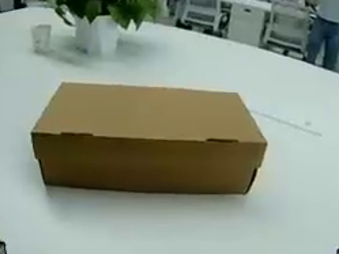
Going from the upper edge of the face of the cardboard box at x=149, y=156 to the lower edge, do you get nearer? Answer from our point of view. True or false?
False.
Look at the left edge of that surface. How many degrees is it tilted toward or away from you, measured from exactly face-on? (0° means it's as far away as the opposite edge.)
0°.
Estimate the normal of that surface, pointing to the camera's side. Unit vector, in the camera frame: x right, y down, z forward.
[0.05, 0.53, -0.84]
